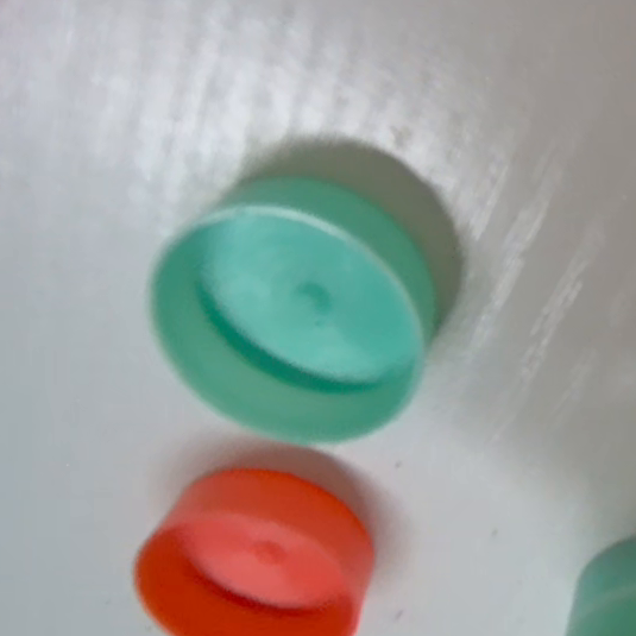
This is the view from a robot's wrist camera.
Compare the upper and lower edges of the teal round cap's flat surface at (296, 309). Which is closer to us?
upper
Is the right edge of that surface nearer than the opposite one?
yes
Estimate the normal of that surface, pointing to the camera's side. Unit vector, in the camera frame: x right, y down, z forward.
(-0.32, 0.58, -0.74)
